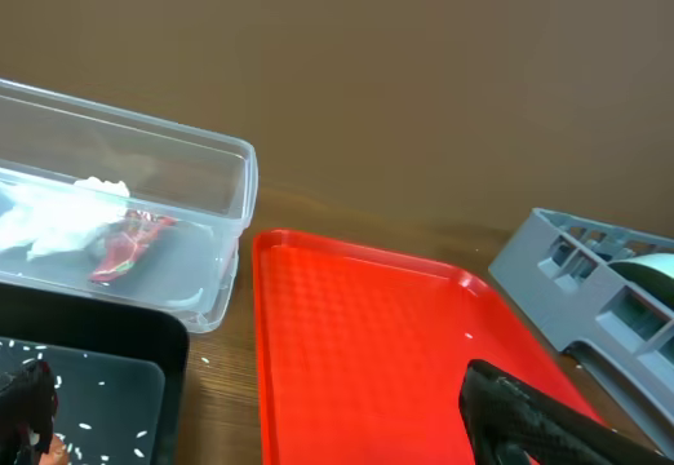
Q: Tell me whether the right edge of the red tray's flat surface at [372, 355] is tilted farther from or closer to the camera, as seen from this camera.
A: farther
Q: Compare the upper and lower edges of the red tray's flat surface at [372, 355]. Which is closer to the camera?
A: lower
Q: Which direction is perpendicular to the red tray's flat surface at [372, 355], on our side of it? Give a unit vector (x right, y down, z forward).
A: x=0.33, y=-0.84, z=-0.44
